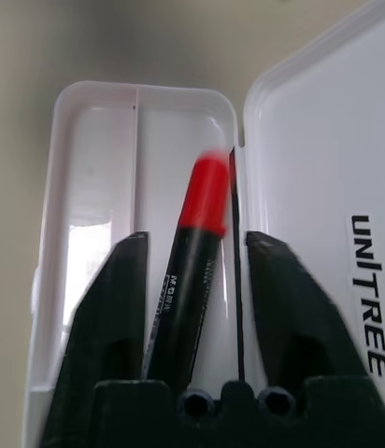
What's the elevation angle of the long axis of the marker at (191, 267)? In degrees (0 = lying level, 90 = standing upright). 8°
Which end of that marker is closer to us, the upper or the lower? The lower end
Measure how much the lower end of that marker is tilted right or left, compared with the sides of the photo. Left by 13°
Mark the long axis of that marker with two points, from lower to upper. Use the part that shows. (163, 390) and (217, 150)
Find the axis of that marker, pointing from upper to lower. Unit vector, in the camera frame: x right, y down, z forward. x=-0.21, y=0.88, z=-0.43
